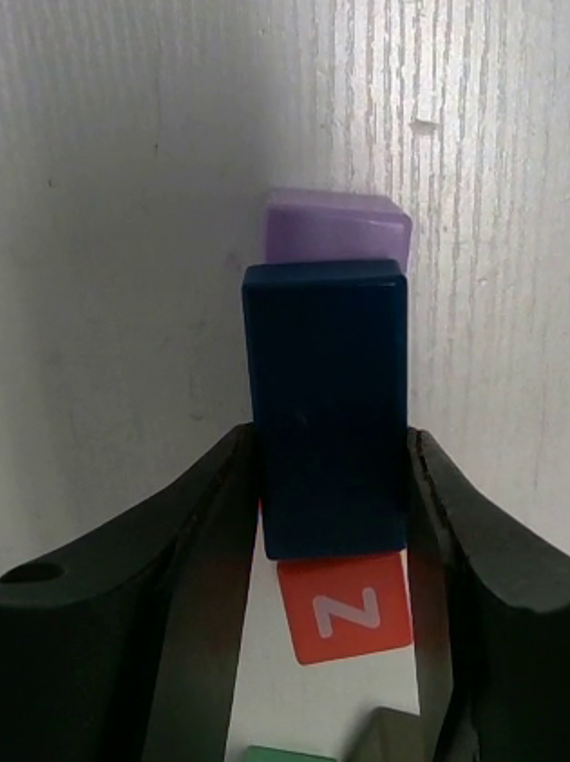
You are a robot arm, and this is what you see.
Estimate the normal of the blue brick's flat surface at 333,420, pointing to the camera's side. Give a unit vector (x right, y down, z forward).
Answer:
(-0.04, 0.40, -0.92)
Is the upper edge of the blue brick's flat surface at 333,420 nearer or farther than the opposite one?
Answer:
nearer
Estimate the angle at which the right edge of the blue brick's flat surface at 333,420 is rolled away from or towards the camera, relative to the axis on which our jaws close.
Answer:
away by 4 degrees
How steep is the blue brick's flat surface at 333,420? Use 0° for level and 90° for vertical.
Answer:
3 degrees
